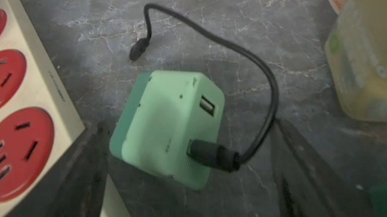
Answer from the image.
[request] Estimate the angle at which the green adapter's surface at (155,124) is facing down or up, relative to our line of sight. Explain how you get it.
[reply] Normal (right, down, forward): (-0.42, -0.23, -0.88)
Result: 14° up
